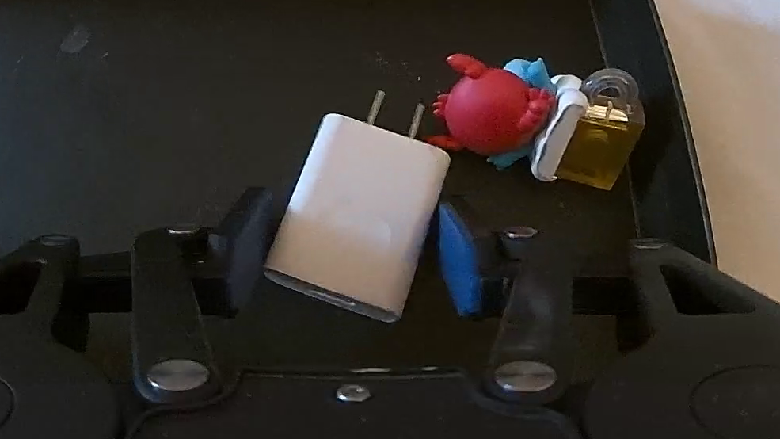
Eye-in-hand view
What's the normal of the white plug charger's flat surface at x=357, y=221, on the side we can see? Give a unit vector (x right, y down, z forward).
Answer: [0.09, -0.22, -0.97]
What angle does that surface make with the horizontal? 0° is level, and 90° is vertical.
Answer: 6°
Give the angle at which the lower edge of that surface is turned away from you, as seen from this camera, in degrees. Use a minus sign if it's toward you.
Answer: -12
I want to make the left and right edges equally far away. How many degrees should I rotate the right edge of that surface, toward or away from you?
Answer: turn it 2° toward me
